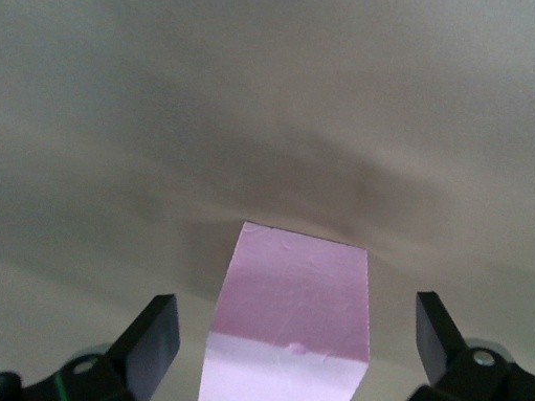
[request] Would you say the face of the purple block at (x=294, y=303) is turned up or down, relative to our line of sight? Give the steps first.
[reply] Normal (right, down, forward): x=0.12, y=-0.79, z=-0.60
Result: Up.
